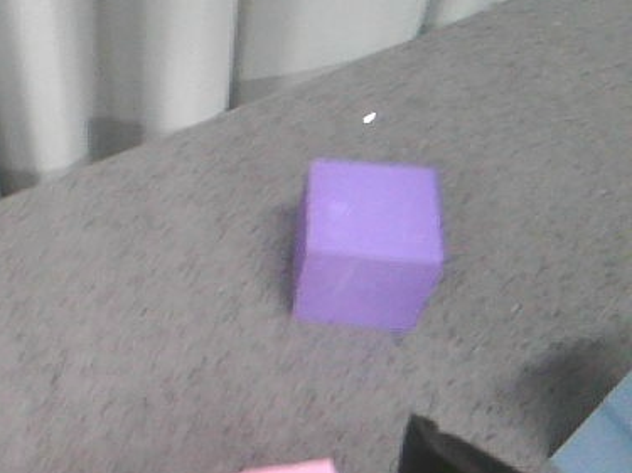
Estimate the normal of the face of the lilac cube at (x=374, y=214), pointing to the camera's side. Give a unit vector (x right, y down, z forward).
[0.16, -0.63, -0.76]
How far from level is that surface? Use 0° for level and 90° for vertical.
0 degrees
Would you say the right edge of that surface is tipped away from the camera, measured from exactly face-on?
yes
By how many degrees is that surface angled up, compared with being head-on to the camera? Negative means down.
41
